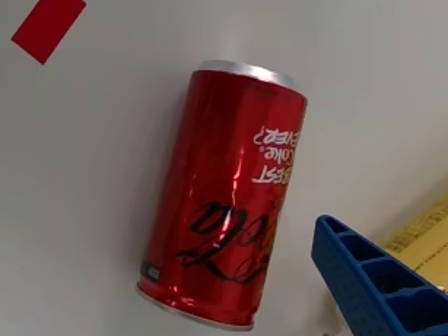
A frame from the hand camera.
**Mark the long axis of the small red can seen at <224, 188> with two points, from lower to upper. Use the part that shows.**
<191, 317> and <254, 66>

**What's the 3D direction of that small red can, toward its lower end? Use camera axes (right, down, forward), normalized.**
(-0.25, 0.97, -0.03)

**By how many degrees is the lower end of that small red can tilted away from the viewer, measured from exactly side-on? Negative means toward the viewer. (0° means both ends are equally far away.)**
0

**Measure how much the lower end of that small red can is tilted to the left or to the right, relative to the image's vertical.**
14° to the left

